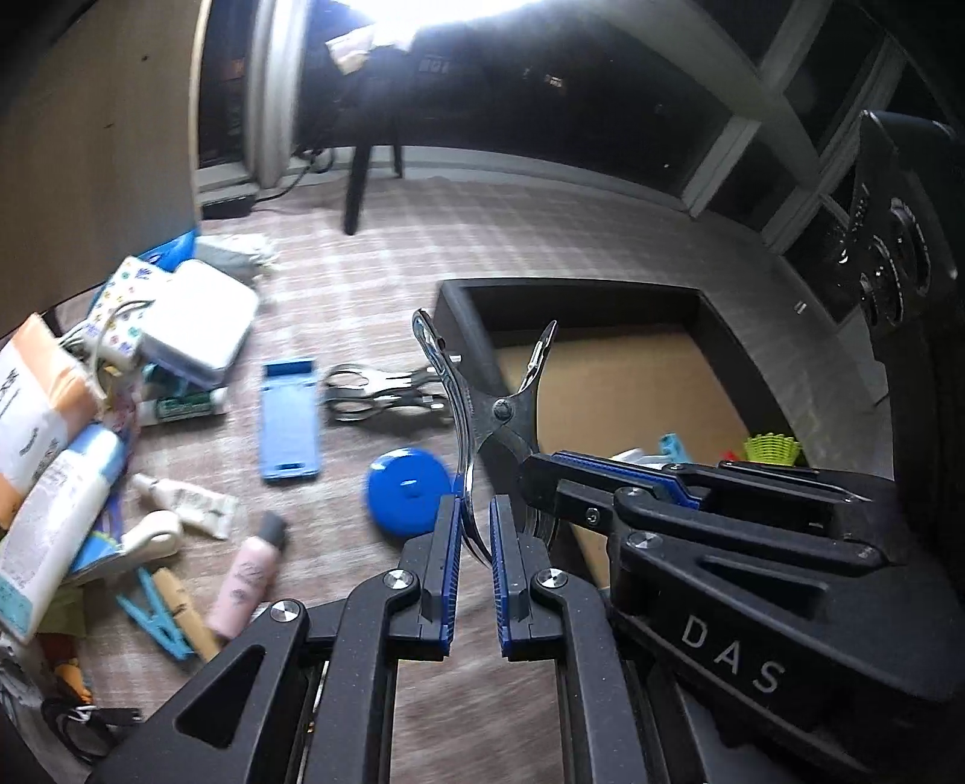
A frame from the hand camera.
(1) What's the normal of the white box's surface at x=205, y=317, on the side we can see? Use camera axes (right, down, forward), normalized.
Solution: (0.72, -0.39, -0.57)
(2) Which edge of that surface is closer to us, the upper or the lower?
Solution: Lower
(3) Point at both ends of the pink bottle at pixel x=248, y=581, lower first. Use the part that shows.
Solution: x=215, y=645 and x=284, y=518
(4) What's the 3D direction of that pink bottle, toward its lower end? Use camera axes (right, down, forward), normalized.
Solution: (-0.30, 0.66, -0.69)
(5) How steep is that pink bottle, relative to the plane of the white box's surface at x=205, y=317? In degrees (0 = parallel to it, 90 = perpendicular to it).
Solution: 5°
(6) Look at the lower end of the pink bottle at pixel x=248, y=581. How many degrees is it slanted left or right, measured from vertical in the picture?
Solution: 29° left
